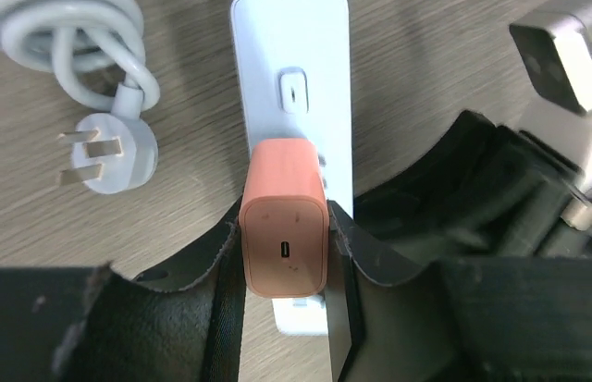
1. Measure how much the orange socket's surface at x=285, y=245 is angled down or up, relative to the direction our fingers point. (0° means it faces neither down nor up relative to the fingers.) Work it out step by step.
Normal (right, down, forward): x=0.01, y=0.43, z=-0.90
Fingers: x=-0.01, y=-0.82, z=0.58
Result: Up by 29°.
